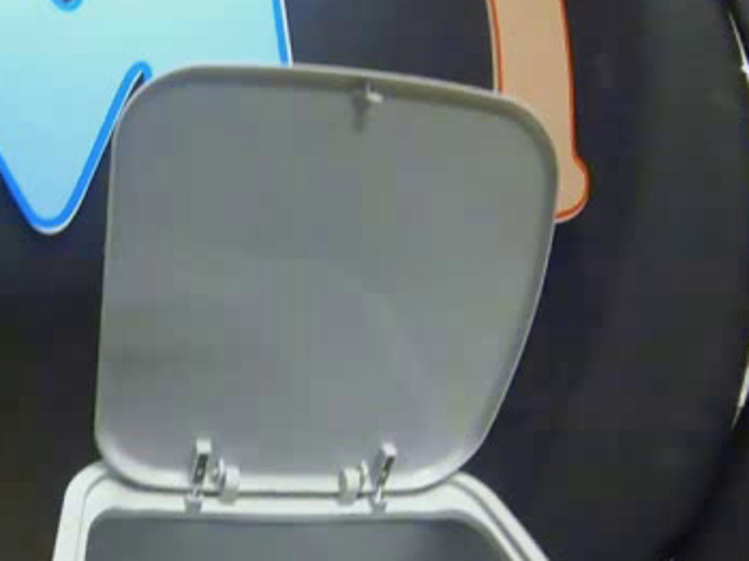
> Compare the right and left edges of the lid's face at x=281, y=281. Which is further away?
right
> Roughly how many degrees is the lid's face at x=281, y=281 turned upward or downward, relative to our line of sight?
21 degrees down
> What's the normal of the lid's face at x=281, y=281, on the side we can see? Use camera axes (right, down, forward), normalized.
(0.35, 0.35, -0.87)
